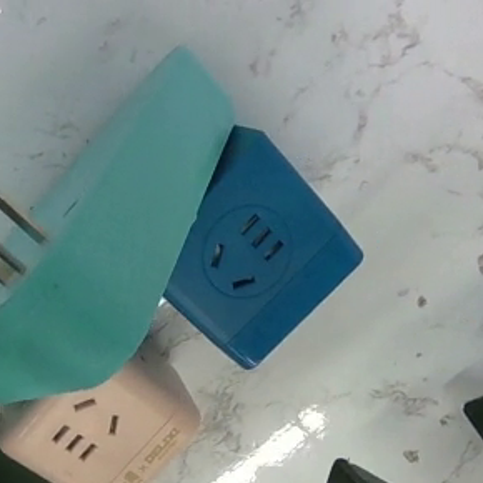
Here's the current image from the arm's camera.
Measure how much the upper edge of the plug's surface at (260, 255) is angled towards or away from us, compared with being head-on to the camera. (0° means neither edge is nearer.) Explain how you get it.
Normal (right, down, forward): [0.32, 0.21, -0.92]
Result: 15 deg towards
